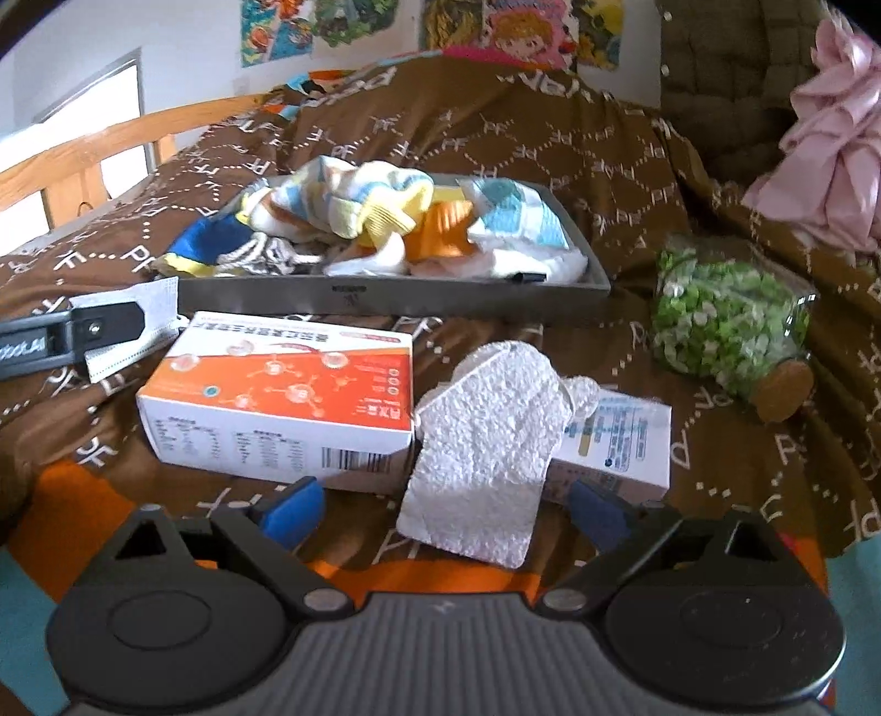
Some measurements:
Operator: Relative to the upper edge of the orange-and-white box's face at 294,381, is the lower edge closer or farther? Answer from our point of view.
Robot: Closer.
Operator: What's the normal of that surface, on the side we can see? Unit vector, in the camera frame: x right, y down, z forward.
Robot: [0.20, -0.79, -0.58]
